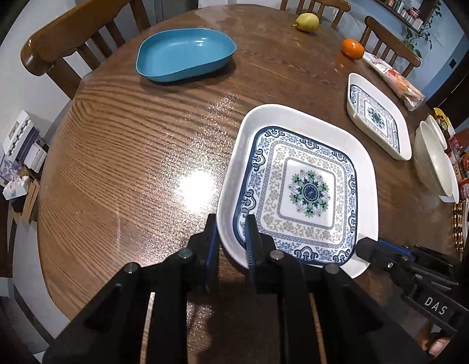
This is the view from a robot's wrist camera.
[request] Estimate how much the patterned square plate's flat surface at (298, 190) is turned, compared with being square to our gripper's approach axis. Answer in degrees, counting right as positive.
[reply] 7
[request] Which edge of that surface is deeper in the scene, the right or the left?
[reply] Right
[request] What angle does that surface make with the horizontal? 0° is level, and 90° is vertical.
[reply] 1 degree
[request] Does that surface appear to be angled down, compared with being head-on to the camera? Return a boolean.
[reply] False
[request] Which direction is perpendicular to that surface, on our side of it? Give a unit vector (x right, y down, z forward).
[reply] [0.11, -0.35, -0.93]
